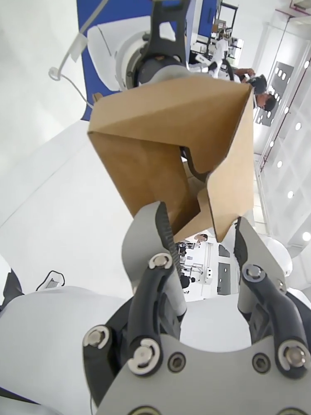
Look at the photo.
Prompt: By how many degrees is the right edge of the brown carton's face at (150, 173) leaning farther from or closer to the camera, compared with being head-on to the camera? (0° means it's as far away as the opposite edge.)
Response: farther by 7°

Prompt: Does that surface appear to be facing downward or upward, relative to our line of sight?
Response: down

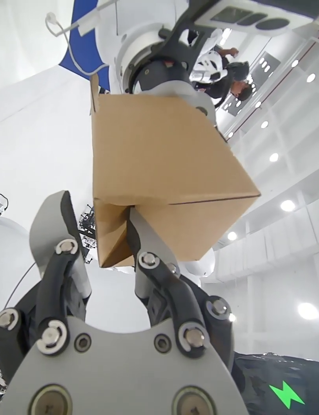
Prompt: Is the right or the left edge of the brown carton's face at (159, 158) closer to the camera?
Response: left

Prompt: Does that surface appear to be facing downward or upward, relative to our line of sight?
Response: up

